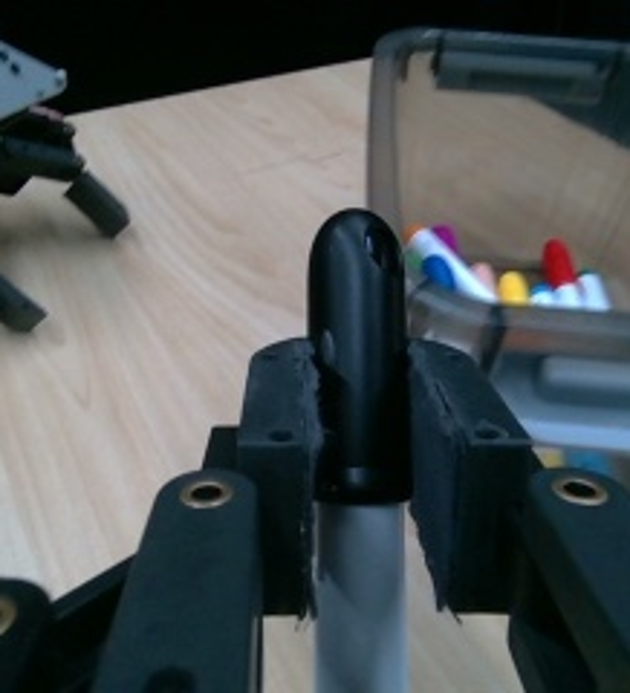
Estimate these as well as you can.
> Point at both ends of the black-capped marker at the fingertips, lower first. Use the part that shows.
[365, 504] and [357, 208]
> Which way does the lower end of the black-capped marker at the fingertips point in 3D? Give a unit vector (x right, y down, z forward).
(0.01, 0.97, -0.25)
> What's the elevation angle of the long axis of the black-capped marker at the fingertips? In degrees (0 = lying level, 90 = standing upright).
31°
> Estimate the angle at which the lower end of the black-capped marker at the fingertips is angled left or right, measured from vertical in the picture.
1° right
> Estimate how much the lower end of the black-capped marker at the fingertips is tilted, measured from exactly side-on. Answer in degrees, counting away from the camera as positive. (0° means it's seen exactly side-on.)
-14
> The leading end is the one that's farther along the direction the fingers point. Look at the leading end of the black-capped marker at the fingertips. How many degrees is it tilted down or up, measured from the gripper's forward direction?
58° up
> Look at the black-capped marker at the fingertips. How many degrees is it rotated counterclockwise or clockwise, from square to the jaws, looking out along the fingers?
0°
